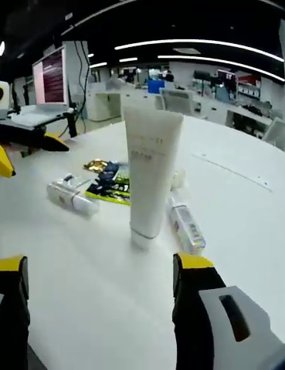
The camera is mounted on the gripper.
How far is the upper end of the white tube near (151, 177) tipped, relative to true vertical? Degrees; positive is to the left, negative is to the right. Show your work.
Ends: upper (153, 107); lower (142, 247)
Axis, lower to upper (right, down, forward): x=0.05, y=-0.85, z=-0.53
Up: x=0.04, y=-0.81, z=-0.59
Result: 0
